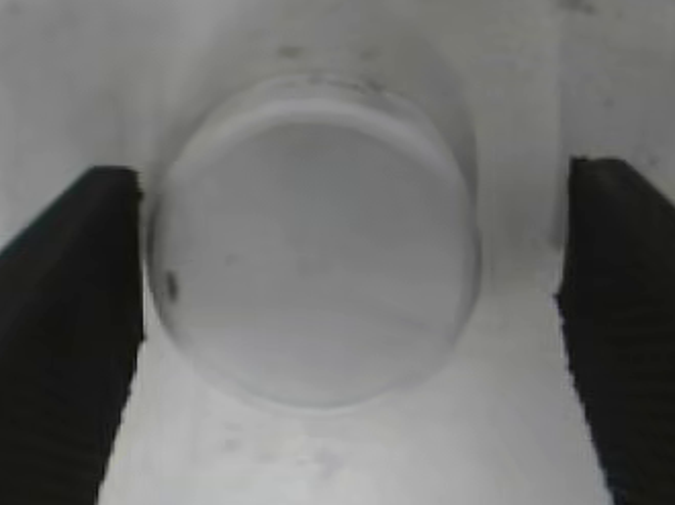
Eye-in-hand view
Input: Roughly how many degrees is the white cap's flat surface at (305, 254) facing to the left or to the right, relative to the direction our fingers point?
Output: To the left by 4 degrees
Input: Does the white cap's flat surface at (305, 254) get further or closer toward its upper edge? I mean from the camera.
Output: Closer
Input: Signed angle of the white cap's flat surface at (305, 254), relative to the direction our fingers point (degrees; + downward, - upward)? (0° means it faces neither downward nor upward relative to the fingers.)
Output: -12
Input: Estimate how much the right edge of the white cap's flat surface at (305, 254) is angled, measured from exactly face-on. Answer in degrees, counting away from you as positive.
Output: -6
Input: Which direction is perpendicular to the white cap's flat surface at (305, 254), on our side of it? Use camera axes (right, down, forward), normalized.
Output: [-0.06, 0.42, -0.91]
